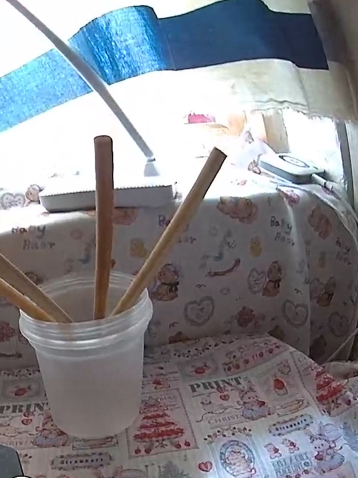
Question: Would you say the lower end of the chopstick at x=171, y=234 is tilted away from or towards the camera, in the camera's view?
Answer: Away

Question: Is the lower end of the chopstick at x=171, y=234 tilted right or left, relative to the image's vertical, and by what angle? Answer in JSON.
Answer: {"direction": "left", "degrees": 32}

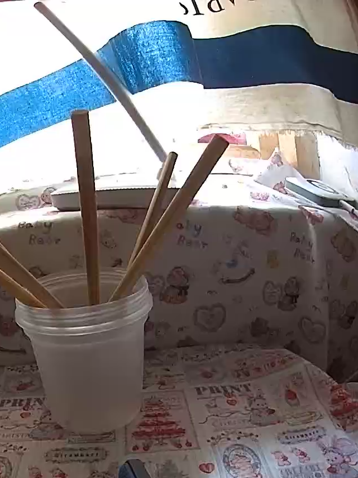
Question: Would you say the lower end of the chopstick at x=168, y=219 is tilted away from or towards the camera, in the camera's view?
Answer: Away

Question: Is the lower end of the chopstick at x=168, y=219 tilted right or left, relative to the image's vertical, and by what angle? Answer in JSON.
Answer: {"direction": "left", "degrees": 34}

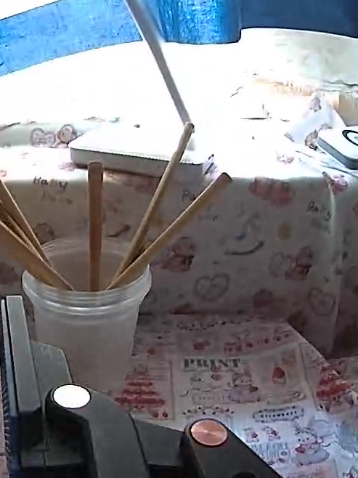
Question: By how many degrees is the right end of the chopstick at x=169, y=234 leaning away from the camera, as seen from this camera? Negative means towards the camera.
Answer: -39

